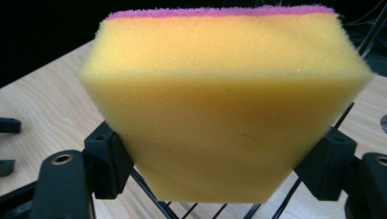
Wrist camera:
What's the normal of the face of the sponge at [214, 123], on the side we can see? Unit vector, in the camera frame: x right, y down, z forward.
x=-0.07, y=0.77, z=-0.63
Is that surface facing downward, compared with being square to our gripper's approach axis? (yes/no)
yes
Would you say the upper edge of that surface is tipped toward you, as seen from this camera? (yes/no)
yes
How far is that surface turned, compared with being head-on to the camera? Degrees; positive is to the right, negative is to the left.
0
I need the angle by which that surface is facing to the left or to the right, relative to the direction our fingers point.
to the left by 5 deg
